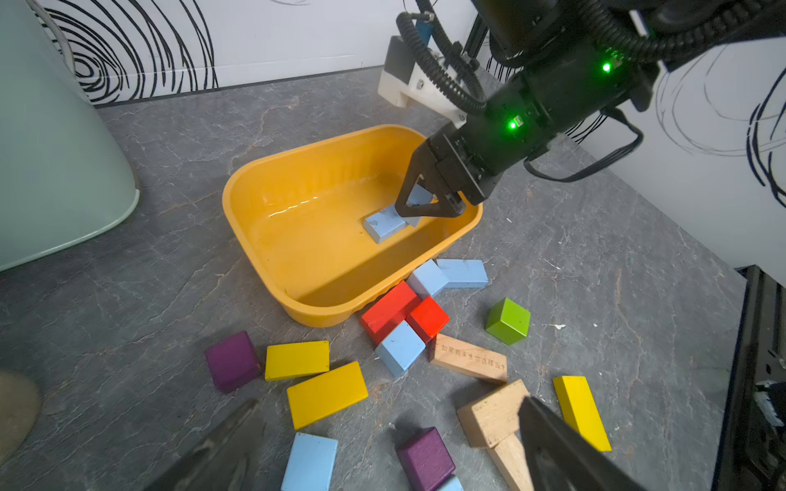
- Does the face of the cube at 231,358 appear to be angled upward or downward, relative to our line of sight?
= Up
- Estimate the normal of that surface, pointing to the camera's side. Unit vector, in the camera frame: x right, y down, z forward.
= [0.25, -0.52, -0.82]
